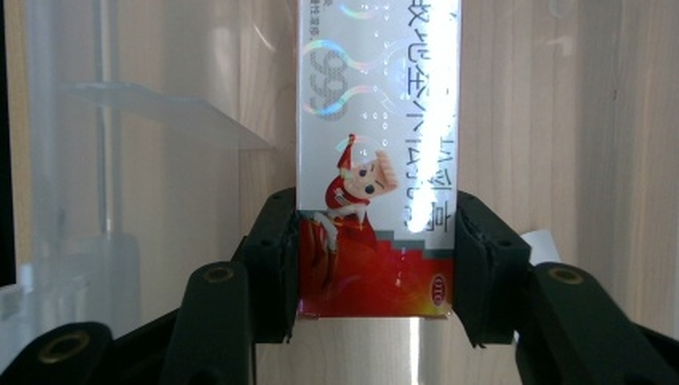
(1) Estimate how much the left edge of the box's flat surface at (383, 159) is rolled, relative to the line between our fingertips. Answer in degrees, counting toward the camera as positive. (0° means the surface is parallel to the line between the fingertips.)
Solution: -1
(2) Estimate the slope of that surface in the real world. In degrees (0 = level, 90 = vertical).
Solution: 2°
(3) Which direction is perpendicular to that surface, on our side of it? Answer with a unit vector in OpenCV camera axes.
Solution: [-0.01, 0.06, -1.00]
